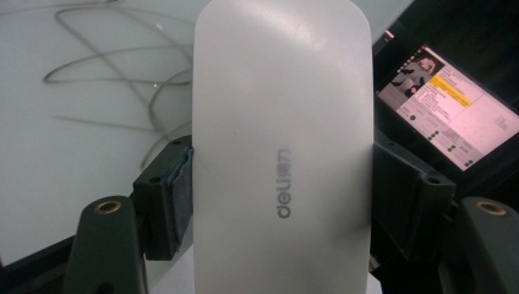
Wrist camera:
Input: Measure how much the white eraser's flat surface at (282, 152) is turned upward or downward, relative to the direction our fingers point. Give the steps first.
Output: Normal (right, down, forward): (0.01, -0.04, -1.00)
Fingers: (-0.01, -0.31, 0.95)
Result: 20° upward
